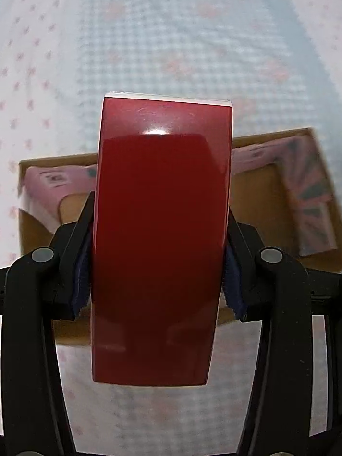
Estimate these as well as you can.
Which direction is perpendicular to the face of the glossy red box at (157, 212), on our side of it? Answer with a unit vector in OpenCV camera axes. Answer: (0.07, 0.13, -0.99)
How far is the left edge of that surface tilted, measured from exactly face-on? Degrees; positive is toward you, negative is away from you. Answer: 2
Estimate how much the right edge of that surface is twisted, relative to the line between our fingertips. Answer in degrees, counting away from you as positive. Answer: 1
